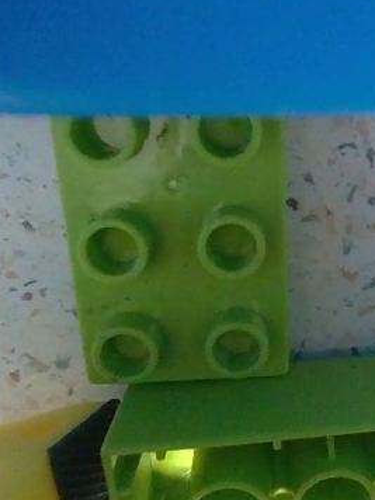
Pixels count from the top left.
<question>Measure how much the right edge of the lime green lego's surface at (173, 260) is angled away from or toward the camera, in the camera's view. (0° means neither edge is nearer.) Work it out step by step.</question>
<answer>Normal (right, down, forward): (-0.14, 0.33, -0.93)
Result: toward the camera by 10 degrees</answer>
